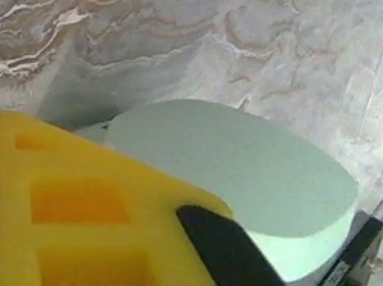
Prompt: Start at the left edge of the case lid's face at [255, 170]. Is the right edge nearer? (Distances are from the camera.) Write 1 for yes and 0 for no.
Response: 0

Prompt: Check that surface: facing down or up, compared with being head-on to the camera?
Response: Up

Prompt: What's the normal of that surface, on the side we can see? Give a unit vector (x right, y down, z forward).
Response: [0.28, -0.84, -0.47]

